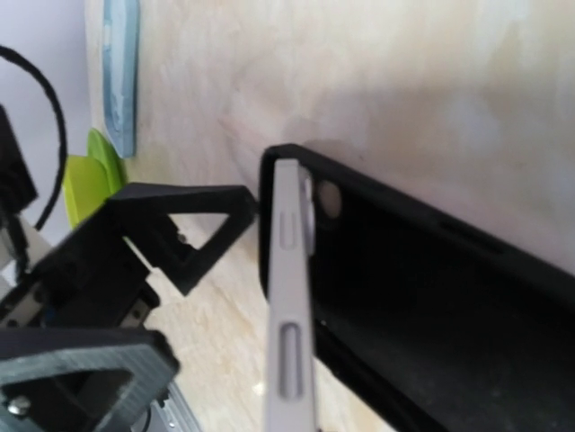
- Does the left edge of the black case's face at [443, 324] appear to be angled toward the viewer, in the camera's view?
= no
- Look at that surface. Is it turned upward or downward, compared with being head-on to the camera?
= down
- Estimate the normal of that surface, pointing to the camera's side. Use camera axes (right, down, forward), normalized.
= x=-0.84, y=0.22, z=-0.51
